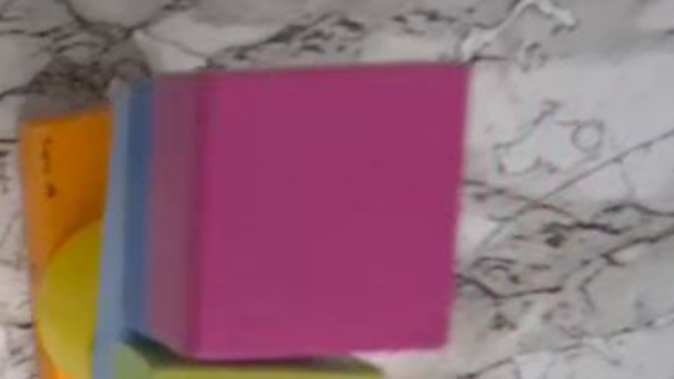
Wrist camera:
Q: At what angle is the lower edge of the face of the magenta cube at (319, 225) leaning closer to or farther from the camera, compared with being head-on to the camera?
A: Farther by 8°
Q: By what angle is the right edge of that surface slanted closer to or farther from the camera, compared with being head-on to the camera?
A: Farther by 27°
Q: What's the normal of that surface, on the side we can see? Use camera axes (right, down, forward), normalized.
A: (0.46, 0.10, -0.88)
